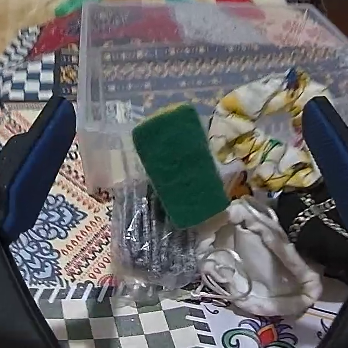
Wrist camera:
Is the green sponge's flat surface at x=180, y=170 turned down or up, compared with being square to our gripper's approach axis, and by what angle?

29 deg up.

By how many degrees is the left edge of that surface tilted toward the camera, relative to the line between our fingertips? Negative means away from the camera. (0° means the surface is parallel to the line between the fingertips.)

7

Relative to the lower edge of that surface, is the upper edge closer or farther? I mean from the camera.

Closer.

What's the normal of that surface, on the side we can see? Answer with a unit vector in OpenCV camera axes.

[0.09, 0.25, -0.96]

